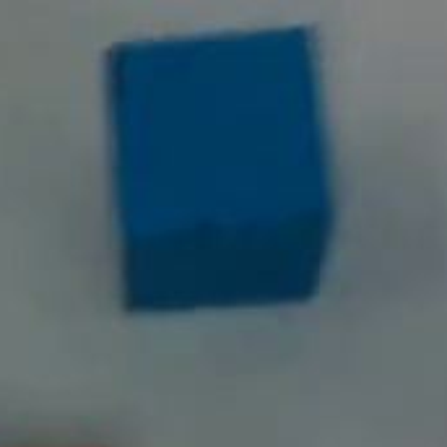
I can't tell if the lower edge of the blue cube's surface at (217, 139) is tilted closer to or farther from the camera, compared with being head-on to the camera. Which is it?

Closer to the camera.

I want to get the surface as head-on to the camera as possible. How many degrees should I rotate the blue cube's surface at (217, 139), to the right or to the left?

Turn it to the left by 3°.

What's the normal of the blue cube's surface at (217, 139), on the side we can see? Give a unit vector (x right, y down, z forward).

[0.05, -0.45, -0.89]

